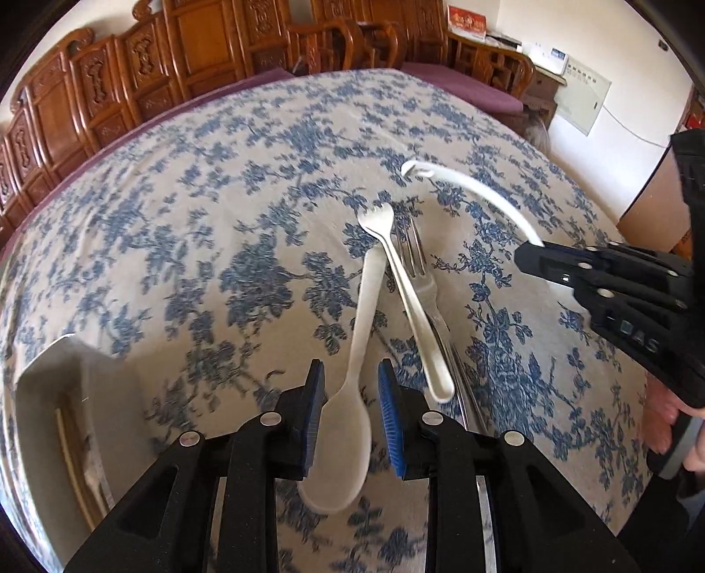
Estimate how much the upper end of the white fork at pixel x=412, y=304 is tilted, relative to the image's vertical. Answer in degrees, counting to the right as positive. -21
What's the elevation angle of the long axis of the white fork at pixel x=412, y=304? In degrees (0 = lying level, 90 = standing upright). 10°
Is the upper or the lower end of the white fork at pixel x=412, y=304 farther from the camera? upper
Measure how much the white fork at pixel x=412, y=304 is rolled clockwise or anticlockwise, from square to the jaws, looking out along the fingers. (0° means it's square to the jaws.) 21° anticlockwise
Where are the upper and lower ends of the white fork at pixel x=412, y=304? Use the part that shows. x=371, y=208 and x=447, y=402
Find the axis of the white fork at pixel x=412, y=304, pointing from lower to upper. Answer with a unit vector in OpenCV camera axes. (-0.31, -0.89, 0.33)
